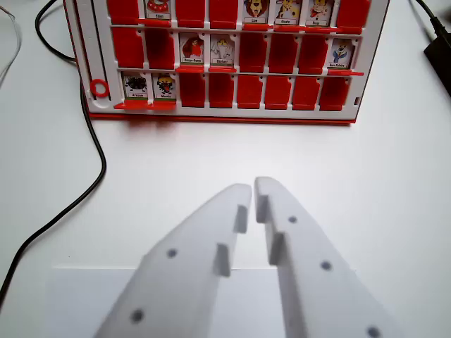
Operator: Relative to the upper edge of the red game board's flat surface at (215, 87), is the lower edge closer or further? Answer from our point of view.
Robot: Further.
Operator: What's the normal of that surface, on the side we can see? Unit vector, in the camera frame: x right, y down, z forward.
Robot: x=0.03, y=0.51, z=-0.86
